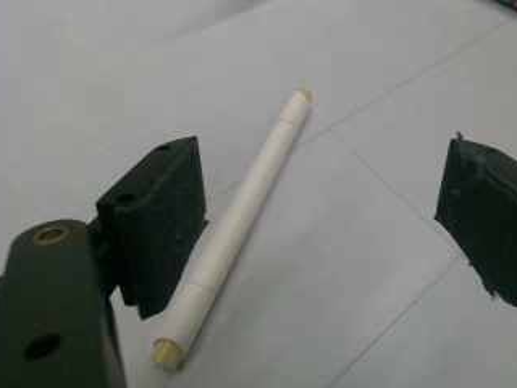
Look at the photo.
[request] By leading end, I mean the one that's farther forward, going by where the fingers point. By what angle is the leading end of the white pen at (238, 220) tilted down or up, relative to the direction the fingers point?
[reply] 41 degrees up.
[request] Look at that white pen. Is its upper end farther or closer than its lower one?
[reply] Farther.
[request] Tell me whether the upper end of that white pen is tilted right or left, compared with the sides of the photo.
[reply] Right.
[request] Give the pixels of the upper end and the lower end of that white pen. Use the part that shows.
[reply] (307, 89) and (162, 366)
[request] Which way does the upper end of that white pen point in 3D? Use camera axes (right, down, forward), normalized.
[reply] x=0.41, y=-0.79, z=0.45
